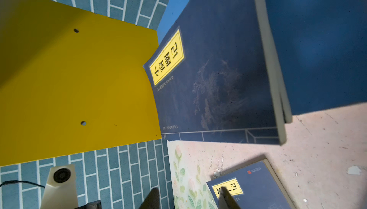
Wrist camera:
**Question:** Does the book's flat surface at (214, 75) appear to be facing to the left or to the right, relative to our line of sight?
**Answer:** Left

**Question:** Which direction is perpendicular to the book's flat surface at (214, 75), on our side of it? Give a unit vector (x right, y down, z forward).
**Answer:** [-0.84, 0.12, -0.53]

